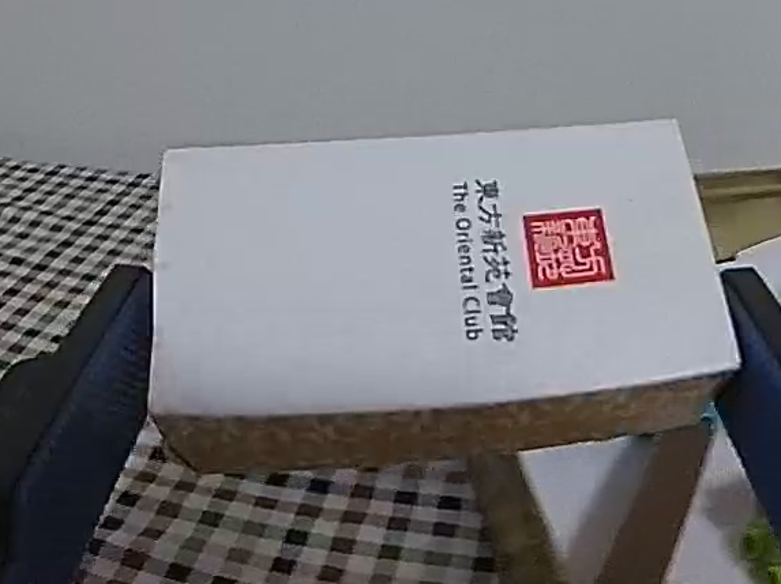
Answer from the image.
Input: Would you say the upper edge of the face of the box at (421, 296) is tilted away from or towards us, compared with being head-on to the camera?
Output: away
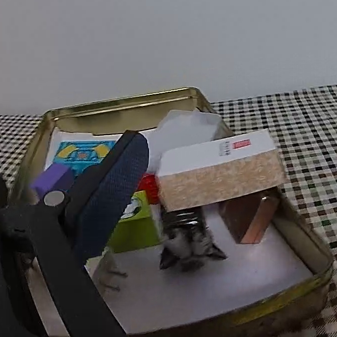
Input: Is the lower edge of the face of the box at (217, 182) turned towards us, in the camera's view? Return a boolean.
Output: false
